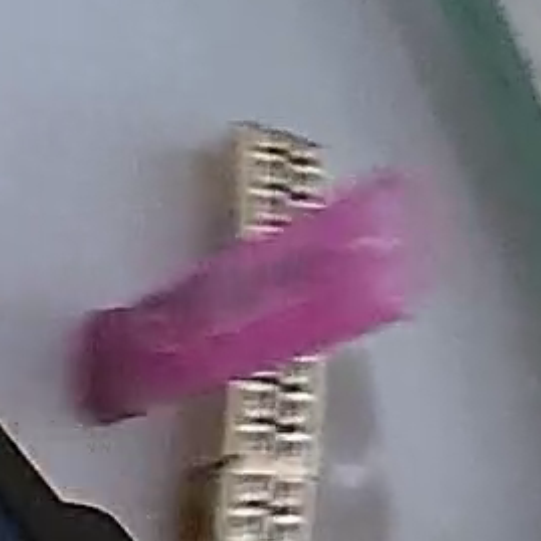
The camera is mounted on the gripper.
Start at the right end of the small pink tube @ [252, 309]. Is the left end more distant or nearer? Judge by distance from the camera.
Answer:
More distant.
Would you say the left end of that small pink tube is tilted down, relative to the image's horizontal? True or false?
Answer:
True.
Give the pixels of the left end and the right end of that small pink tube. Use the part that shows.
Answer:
[78, 386] and [421, 223]
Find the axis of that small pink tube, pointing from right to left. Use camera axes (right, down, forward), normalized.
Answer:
(-0.61, 0.27, 0.74)
